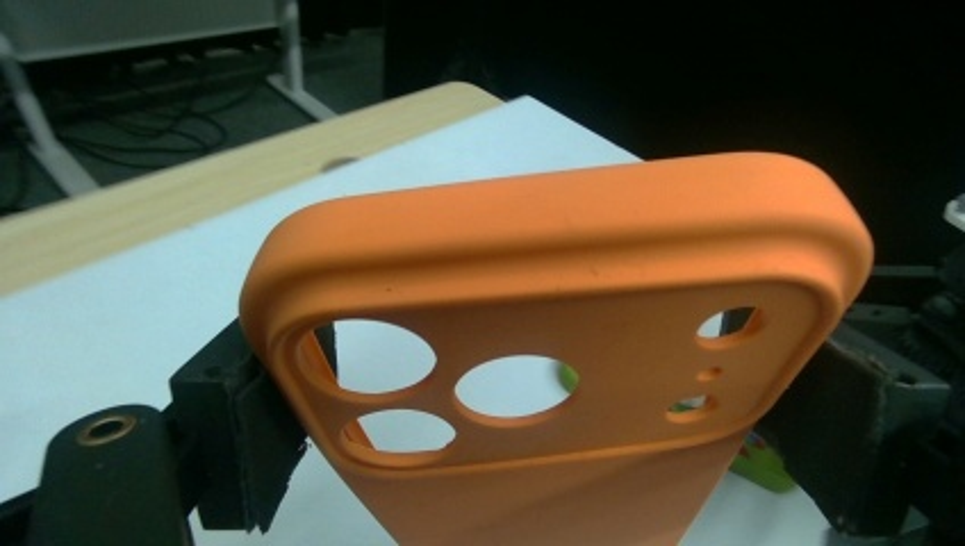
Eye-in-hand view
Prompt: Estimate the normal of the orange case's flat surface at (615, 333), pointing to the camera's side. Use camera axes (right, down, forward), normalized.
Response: (0.03, 0.68, -0.74)

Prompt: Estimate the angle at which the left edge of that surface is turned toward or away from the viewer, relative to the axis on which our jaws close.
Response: 2° toward

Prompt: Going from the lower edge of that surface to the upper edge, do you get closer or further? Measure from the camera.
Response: closer

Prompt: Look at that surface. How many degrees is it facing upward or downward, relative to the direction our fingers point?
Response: 25° down

